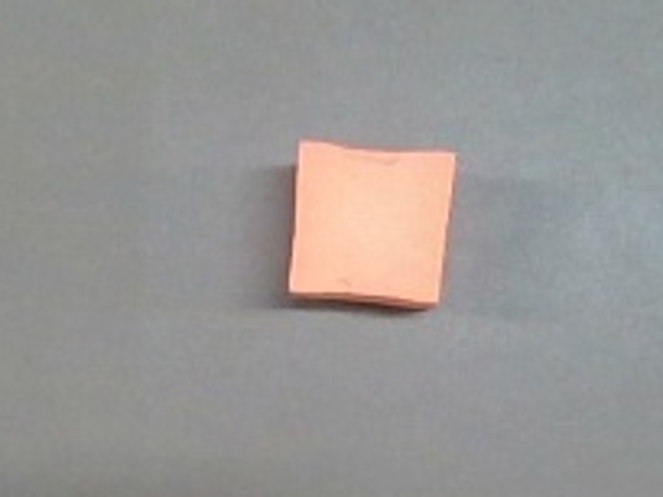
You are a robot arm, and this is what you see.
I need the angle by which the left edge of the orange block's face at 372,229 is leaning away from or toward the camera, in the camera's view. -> Away from the camera by 1 degree
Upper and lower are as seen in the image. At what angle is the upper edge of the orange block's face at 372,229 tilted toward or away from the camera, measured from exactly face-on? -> Toward the camera by 4 degrees
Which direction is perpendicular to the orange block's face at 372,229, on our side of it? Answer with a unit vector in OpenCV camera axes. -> x=-0.05, y=0.09, z=-0.99
